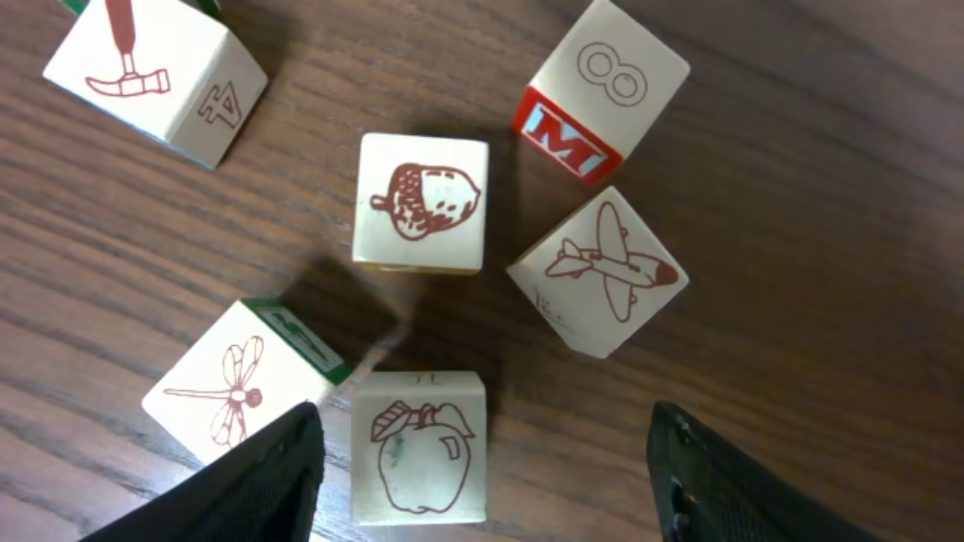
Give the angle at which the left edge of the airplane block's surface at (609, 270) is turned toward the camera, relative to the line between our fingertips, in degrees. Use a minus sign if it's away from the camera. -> 4
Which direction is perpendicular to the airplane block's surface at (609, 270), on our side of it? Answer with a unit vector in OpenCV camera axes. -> [0.07, -0.06, -1.00]
